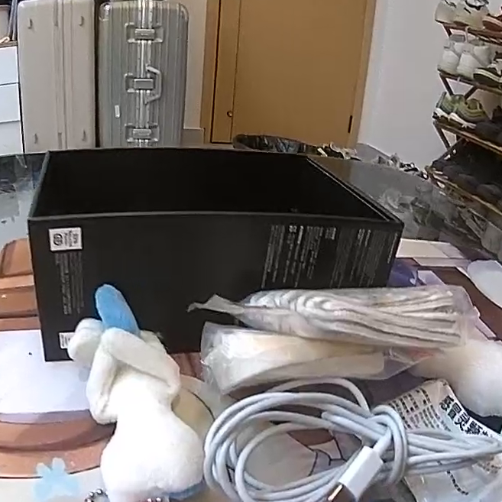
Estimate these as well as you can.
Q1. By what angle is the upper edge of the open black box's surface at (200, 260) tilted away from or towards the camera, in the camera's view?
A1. Towards by 26°.

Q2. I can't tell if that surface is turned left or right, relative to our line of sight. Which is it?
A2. Right.

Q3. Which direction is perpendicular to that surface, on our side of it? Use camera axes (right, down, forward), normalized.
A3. [0.31, 0.42, -0.85]

